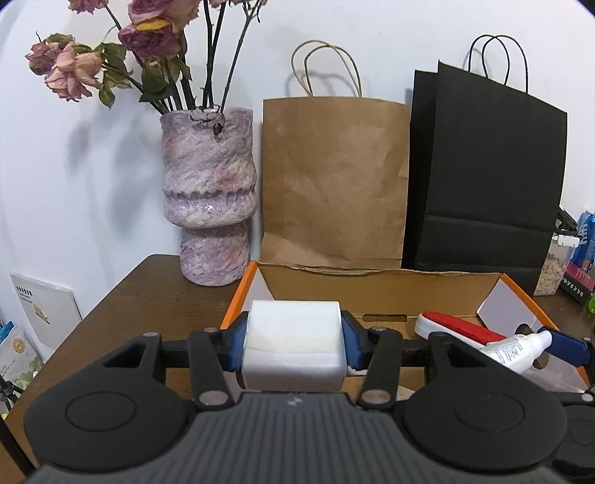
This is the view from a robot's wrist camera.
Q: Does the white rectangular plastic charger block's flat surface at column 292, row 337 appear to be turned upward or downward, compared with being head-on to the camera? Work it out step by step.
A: Normal (right, down, forward): (0.02, -0.85, -0.52)
Result: upward
